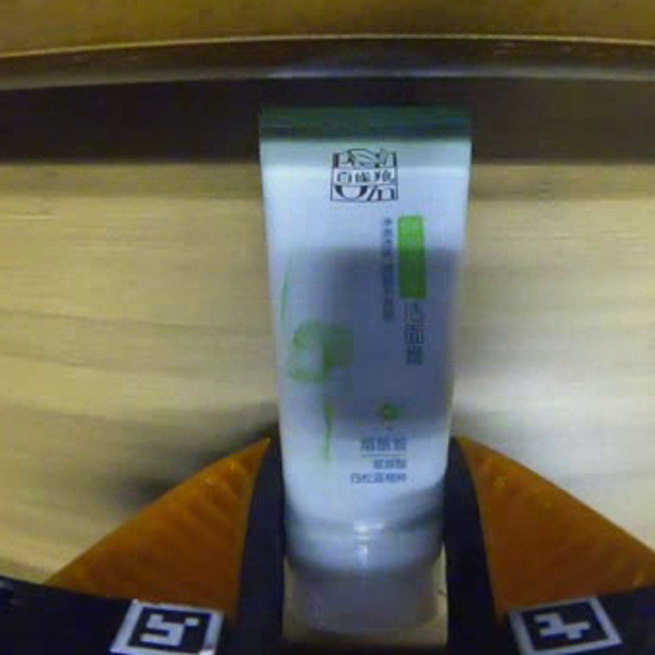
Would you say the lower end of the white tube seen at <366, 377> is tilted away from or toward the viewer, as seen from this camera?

away

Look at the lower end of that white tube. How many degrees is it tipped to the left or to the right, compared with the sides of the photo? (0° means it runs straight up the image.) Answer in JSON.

{"direction": "none", "degrees": 0}

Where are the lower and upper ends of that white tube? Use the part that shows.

<367, 642> and <365, 106>

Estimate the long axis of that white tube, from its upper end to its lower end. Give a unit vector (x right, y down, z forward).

(0.02, 0.93, 0.36)

